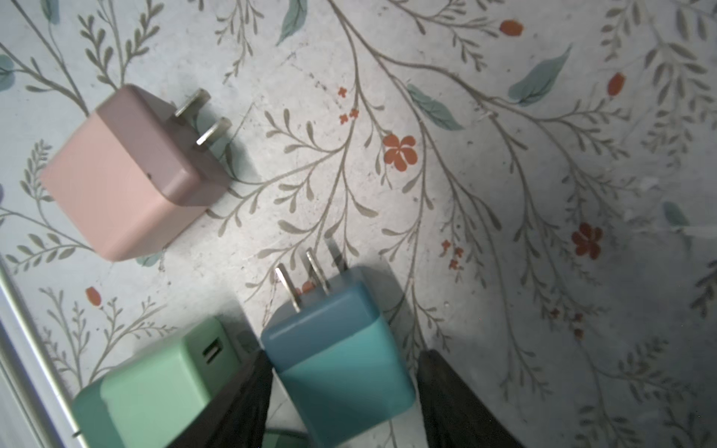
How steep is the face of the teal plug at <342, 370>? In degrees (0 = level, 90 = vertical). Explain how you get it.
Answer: Normal (right, down, forward): [0.04, 0.09, -1.00]
Up: [0.02, 0.04, -1.00]
Result: 3°.
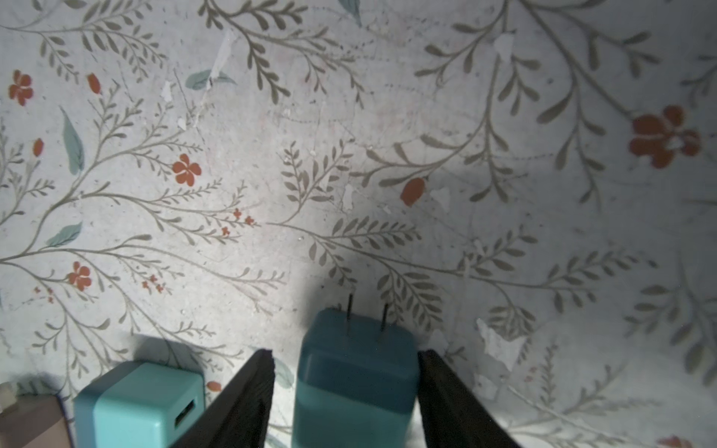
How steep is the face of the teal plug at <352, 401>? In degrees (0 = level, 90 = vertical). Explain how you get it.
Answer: Normal (right, down, forward): [-0.11, 0.11, -0.99]
Up: [-0.15, 0.12, -0.98]
Result: 2°.
